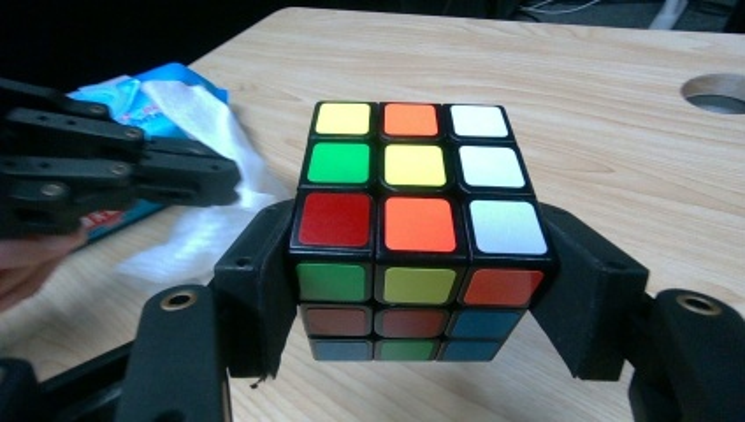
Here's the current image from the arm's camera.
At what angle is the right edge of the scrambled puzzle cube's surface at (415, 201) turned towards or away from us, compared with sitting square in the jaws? away from us by 2 degrees
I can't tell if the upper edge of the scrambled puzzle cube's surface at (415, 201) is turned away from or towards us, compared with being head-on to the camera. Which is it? away from us
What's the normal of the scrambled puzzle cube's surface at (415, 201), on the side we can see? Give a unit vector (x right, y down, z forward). x=0.05, y=-0.56, z=-0.82
